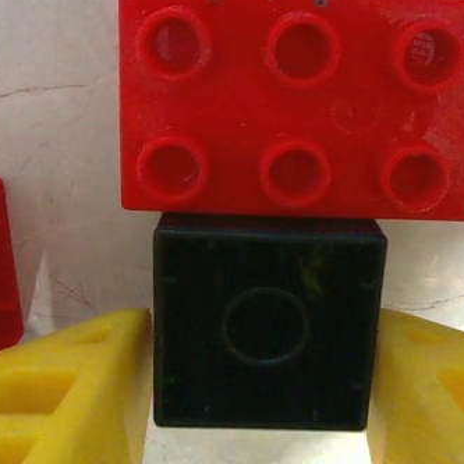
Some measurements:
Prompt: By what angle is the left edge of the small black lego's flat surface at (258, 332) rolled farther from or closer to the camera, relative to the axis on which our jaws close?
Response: 0 deg.

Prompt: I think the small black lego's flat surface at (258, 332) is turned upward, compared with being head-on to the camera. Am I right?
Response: No.

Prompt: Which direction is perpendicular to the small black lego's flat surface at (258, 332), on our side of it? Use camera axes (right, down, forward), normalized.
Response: x=-0.04, y=0.38, z=-0.92

